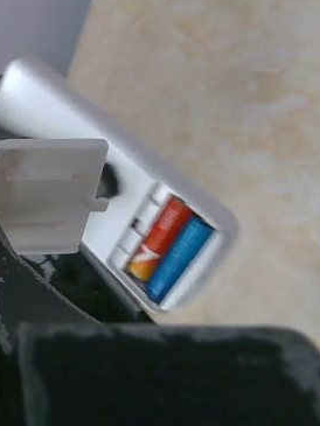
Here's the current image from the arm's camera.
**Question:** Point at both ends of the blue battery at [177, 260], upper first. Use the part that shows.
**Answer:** [205, 221] and [149, 298]

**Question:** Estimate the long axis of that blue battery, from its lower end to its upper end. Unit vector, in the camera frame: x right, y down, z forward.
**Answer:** [0.46, -0.74, -0.49]

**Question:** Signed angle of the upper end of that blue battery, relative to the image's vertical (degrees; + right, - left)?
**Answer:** 36

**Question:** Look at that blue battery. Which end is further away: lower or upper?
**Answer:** Lower

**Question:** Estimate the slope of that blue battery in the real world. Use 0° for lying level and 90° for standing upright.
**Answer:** 2°

